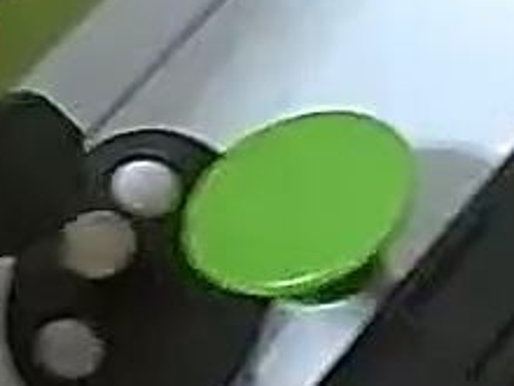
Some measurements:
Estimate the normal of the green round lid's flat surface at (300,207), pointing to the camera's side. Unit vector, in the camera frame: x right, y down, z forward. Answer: x=-0.35, y=-0.67, z=-0.65
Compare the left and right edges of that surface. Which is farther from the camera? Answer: the left edge
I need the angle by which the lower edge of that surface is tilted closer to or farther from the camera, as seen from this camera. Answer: closer to the camera by 45°
